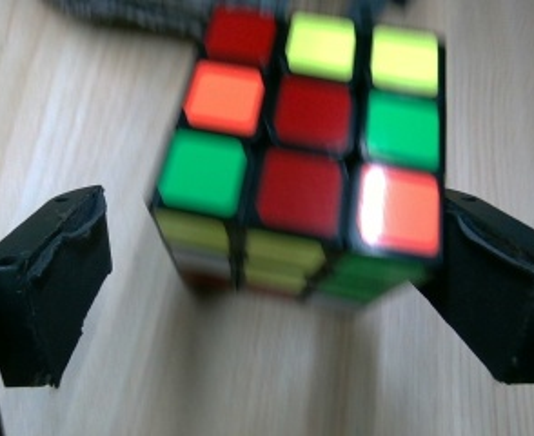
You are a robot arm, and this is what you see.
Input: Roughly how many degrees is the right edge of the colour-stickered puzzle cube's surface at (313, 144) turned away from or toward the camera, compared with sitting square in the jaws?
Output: 0°
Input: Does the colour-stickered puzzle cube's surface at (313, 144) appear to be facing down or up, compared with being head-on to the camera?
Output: up
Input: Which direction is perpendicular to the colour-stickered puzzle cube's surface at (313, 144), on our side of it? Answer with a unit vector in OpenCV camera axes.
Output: (0.08, -0.38, -0.92)
